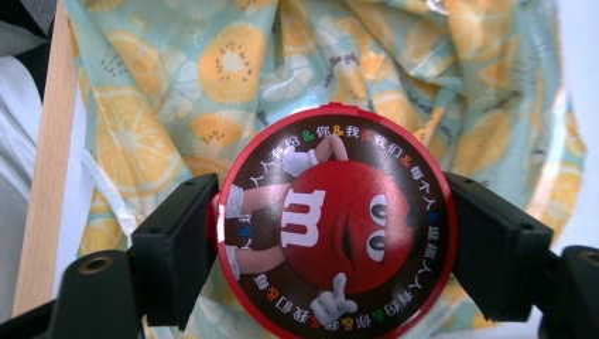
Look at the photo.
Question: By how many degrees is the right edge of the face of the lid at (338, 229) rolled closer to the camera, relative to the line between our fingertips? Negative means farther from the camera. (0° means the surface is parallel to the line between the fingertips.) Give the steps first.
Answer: Normal (right, down, forward): (0.03, -0.06, -1.00)
Line between the fingertips: (1.00, 0.01, 0.01)
Result: -1

